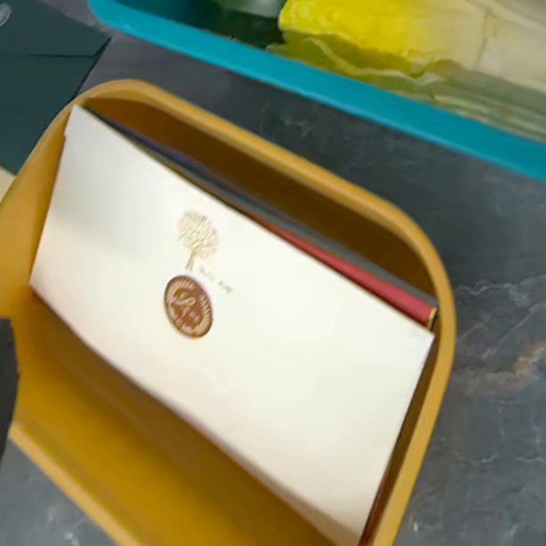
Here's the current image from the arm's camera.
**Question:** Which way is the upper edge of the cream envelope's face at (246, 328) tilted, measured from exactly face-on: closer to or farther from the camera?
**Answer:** closer

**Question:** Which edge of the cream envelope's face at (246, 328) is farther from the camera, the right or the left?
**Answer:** left

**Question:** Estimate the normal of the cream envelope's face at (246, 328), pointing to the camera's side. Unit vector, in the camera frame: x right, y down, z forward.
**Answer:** (-0.49, 0.34, -0.80)

